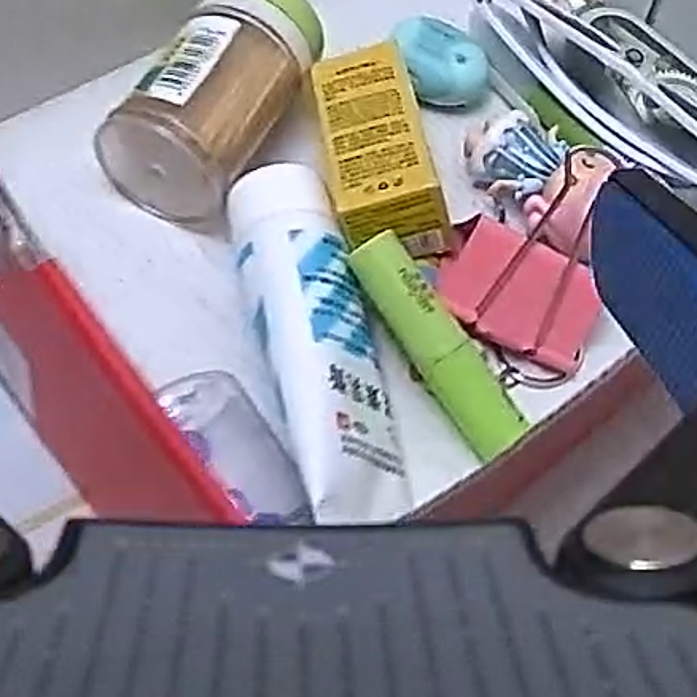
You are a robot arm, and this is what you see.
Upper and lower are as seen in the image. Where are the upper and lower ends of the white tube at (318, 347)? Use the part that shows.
(264, 166) and (373, 526)
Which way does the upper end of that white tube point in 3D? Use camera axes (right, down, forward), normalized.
[-0.27, -0.86, 0.43]
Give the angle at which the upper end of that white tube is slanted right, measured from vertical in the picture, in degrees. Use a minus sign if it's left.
-17
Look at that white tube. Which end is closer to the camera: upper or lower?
Lower
